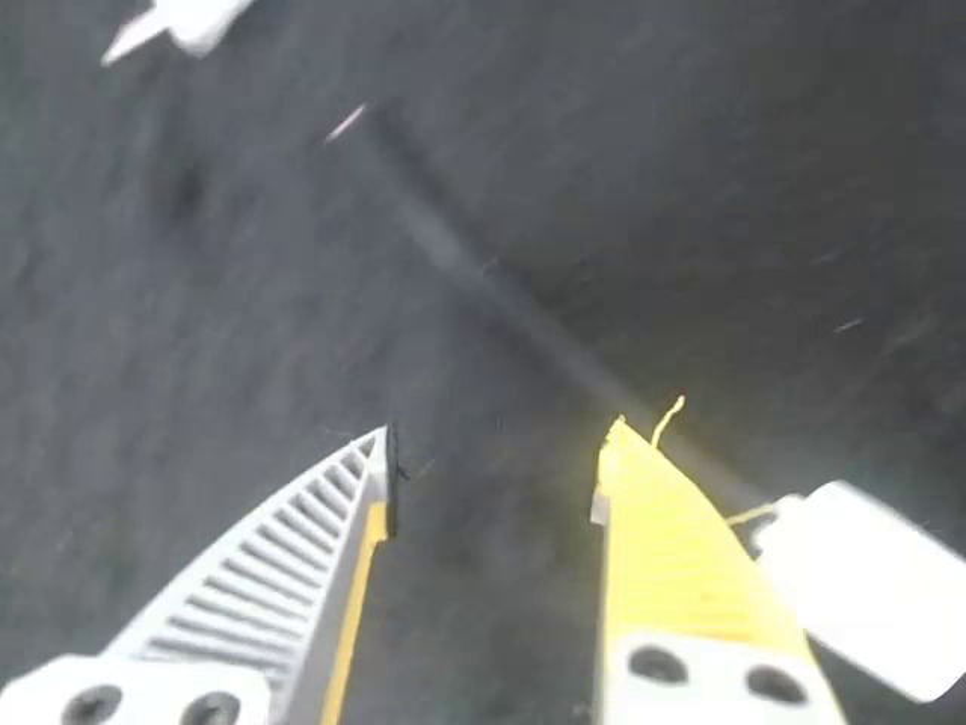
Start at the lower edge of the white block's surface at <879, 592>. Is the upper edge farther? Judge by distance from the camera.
No.
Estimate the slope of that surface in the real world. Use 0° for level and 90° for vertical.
8°.
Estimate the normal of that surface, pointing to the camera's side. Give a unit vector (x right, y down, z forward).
[0.07, 0.18, -0.98]
